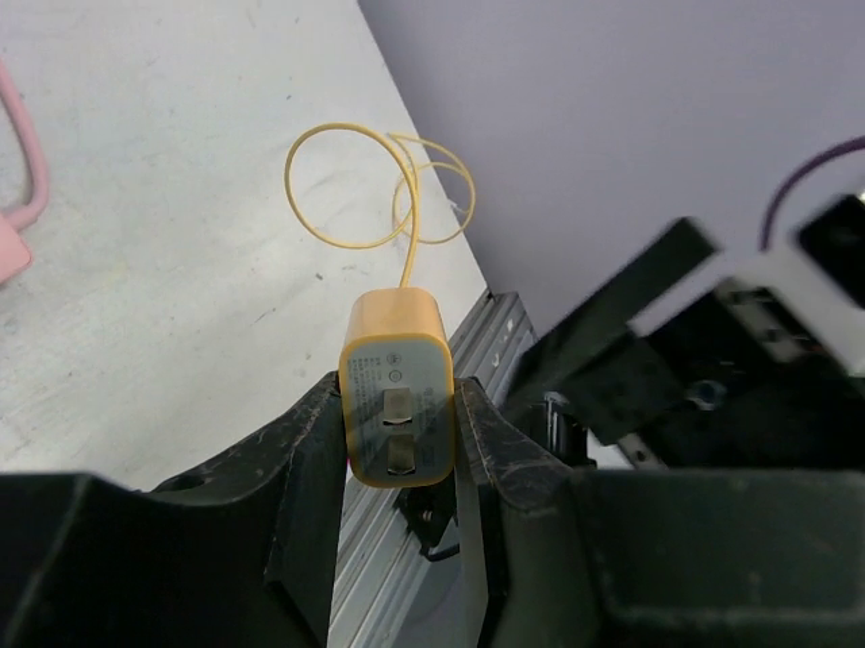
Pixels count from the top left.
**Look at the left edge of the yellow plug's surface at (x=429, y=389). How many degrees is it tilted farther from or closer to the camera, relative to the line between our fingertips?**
Closer by 3 degrees.

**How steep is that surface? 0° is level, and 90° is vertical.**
58 degrees.

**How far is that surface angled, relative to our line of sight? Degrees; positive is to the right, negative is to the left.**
3

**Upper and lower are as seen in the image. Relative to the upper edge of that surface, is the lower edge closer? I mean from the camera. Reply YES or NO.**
NO

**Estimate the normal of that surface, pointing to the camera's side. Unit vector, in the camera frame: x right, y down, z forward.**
x=0.06, y=0.24, z=-0.97

